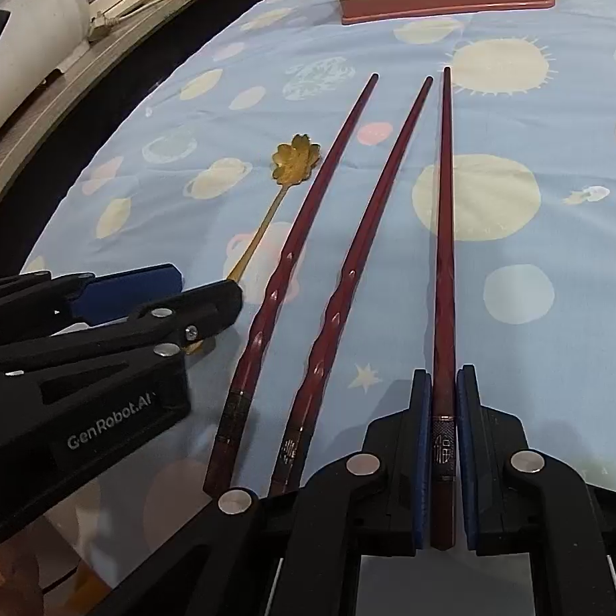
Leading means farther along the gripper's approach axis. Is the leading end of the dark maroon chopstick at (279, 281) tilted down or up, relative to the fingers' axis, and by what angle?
Up by 44°
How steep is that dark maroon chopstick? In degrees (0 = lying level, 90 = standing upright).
0°
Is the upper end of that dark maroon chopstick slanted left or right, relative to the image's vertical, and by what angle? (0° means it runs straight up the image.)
Right by 21°
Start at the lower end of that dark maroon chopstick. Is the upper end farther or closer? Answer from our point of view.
Farther
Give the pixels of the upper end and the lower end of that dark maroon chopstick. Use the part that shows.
(376, 74) and (213, 498)
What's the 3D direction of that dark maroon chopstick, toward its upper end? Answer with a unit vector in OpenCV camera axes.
x=0.30, y=-0.87, z=0.39
